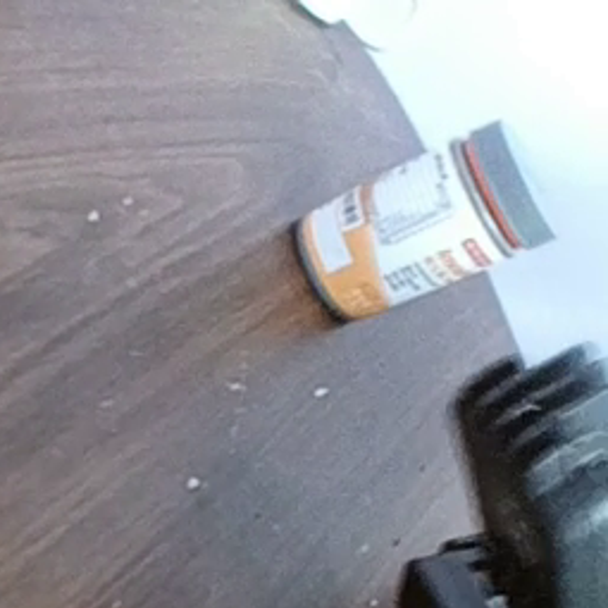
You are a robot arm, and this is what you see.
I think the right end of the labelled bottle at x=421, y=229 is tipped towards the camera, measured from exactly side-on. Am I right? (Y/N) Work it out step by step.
Ends: right x=535, y=181; left x=309, y=279
Axis, left to right (right, down, forward): [0.82, -0.37, -0.43]
Result: Y
